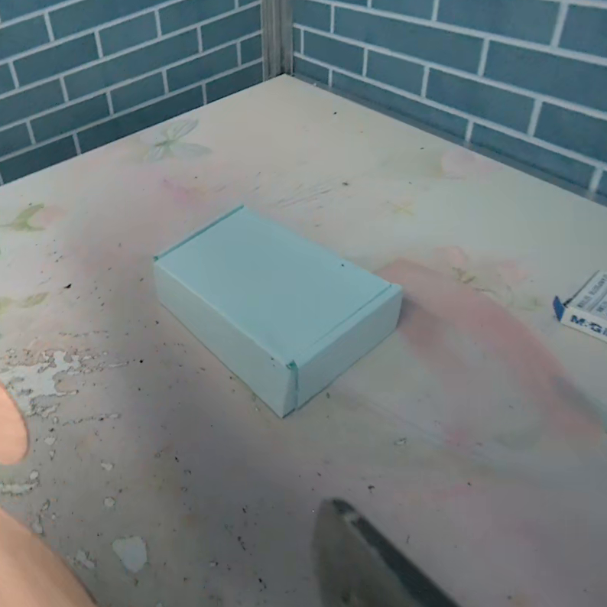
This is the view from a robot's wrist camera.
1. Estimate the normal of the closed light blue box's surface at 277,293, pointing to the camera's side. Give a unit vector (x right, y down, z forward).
x=0.03, y=-0.73, z=-0.69
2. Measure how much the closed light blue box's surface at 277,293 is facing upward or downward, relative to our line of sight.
48 deg upward
